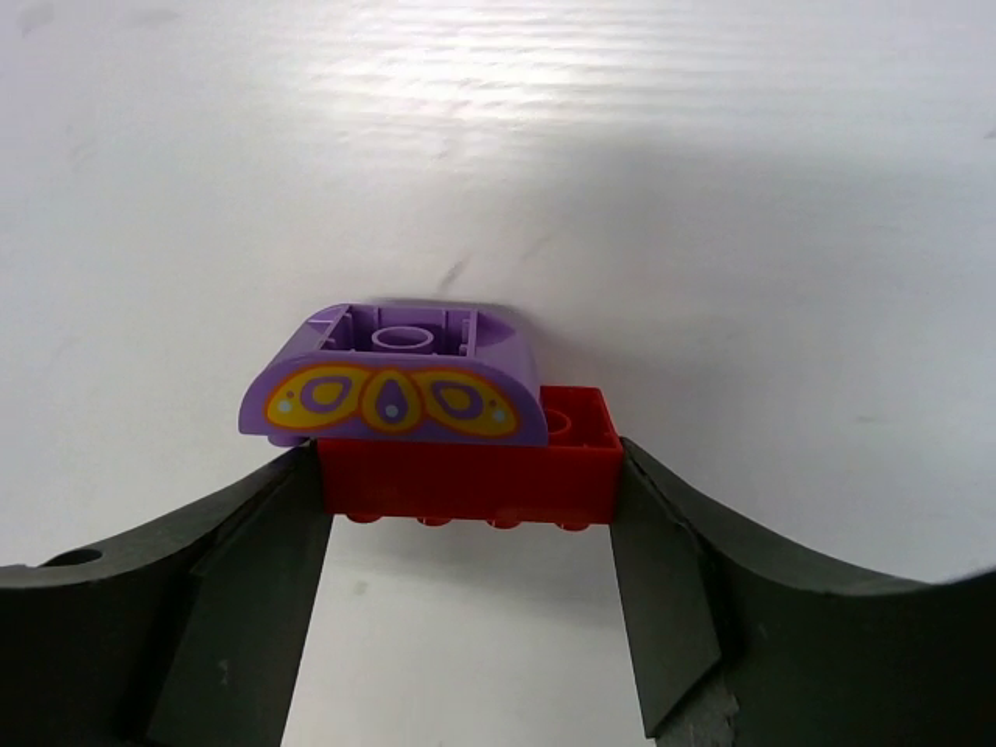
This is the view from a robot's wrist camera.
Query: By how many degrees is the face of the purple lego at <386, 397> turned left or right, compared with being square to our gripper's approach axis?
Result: 0°.
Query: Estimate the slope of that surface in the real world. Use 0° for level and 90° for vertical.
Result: 7°.
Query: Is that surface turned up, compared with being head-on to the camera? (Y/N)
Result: N
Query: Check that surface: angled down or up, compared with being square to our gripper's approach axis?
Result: Up.
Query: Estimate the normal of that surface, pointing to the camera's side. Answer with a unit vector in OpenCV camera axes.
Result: (-0.01, 0.38, -0.93)
